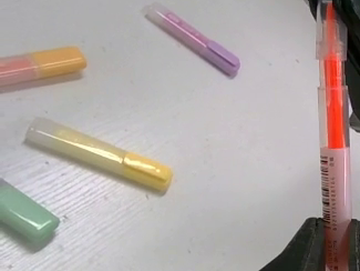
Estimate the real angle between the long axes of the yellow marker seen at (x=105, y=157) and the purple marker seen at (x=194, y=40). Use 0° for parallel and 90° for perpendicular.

12°

